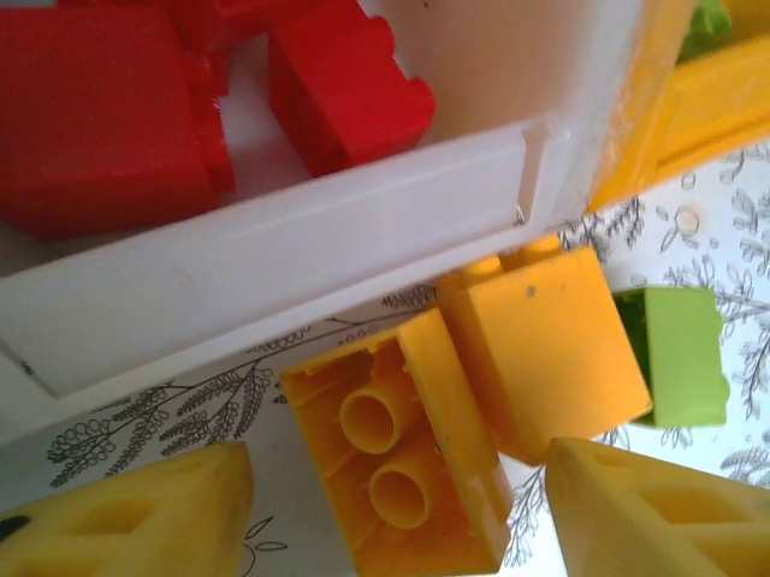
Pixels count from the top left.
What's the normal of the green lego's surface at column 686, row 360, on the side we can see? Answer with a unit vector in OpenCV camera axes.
(0.22, -0.12, -0.97)

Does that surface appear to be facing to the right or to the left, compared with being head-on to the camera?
Right

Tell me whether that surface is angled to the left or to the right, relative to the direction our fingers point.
Right

